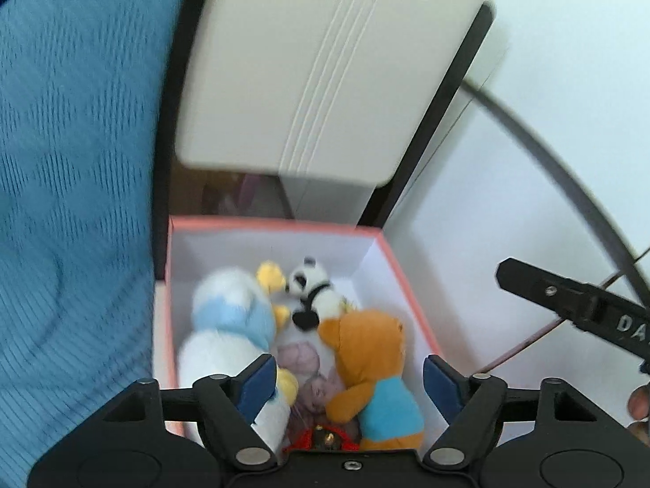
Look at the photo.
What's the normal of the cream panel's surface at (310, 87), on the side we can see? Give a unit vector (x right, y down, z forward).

[0.29, 0.68, -0.67]

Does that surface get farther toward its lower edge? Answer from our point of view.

yes

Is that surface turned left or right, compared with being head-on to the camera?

right

